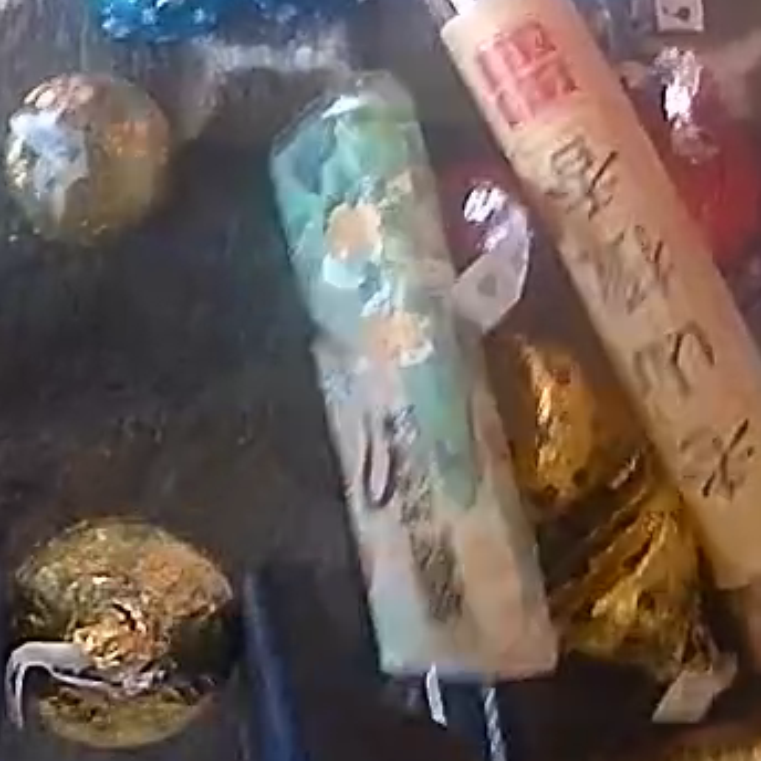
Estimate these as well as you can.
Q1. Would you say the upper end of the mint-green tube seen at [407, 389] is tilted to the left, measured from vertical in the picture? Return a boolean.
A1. True

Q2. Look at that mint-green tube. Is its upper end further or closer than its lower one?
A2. Further

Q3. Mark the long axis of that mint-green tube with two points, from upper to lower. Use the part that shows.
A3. [324, 89] and [480, 691]

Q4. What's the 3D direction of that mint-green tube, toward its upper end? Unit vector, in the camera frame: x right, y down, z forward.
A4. (-0.25, -0.94, 0.22)

